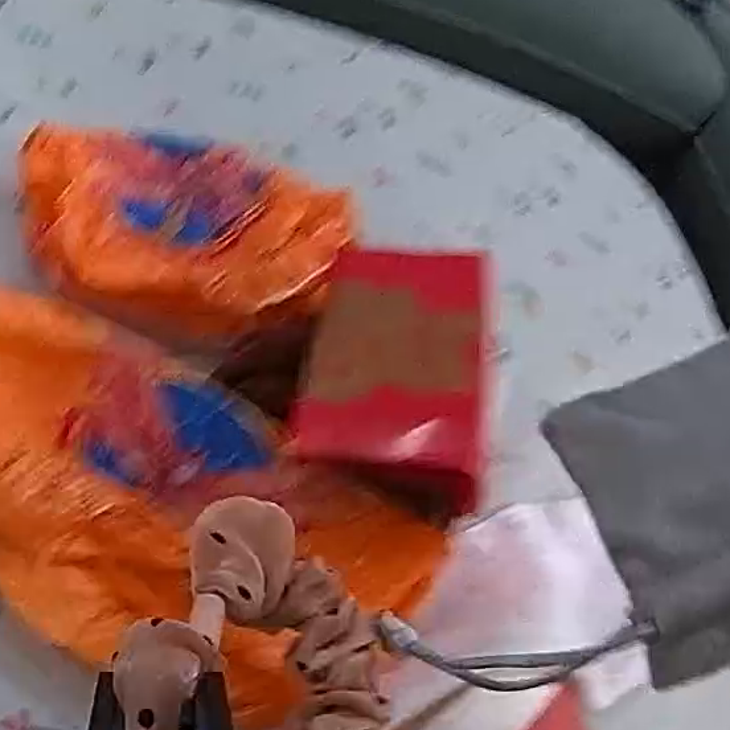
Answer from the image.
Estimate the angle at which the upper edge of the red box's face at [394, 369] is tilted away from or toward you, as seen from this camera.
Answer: 40 deg away.
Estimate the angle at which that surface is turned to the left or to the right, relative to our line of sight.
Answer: 9 deg left.
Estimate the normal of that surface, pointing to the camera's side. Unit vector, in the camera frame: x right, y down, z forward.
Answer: [-0.15, -0.64, -0.76]
